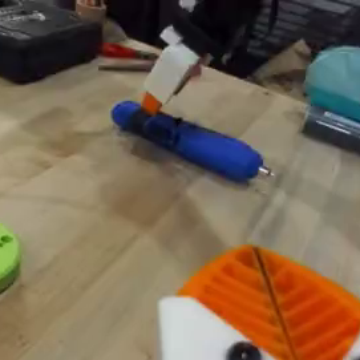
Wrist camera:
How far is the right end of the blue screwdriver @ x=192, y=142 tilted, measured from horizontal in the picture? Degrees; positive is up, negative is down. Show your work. Ends: right x=272, y=175; left x=113, y=110
Result: -22
